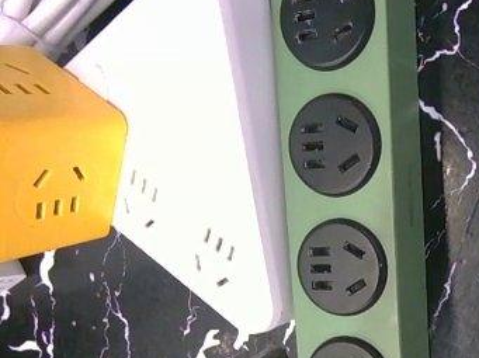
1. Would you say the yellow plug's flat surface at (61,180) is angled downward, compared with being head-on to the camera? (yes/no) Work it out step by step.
Normal (right, down, forward): [0.68, 0.47, -0.56]
Result: Yes
